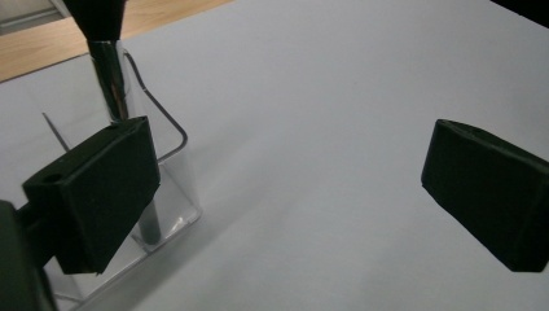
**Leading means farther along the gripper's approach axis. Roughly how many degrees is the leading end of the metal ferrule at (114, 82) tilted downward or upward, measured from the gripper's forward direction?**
75° down.

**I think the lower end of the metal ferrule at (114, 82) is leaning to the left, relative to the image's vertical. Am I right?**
No.

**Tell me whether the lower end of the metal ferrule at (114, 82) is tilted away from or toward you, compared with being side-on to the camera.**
Away.

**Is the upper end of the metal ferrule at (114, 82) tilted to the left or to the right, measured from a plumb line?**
Right.

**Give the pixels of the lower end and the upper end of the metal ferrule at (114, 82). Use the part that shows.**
(123, 121) and (104, 40)

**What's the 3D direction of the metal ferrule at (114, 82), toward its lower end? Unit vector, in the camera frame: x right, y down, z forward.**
x=-0.08, y=0.84, z=0.53

